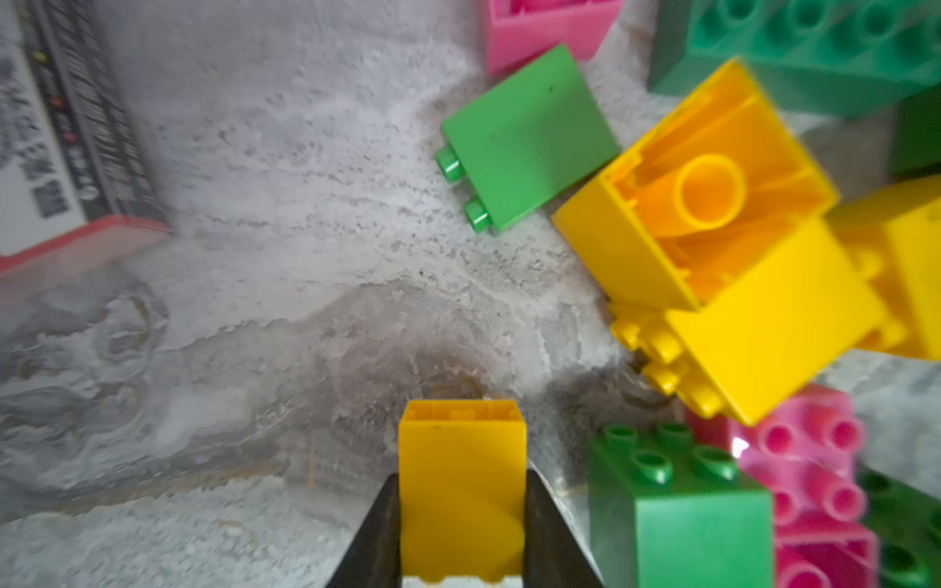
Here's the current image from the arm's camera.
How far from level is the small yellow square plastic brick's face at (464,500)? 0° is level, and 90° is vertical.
1°
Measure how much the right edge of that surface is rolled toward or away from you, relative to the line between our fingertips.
2° toward
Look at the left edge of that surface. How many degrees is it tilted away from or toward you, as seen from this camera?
1° away
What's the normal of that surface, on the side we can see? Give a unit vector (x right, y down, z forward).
(0.01, 0.01, -1.00)
